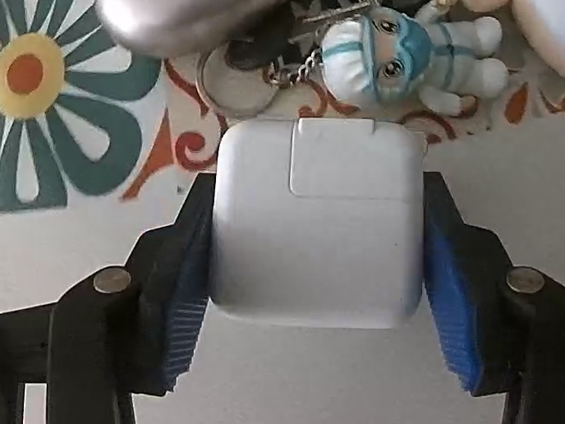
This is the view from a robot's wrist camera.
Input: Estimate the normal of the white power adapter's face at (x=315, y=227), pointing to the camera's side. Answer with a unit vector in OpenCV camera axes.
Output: (-0.08, -0.07, -0.99)
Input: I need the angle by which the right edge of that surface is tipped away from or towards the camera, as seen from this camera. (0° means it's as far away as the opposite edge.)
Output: towards by 1°
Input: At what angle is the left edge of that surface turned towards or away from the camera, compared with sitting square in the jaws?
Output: away by 2°
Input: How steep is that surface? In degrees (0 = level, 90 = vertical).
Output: 5°
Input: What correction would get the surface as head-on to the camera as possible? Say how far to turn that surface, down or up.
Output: turn it down by 2°
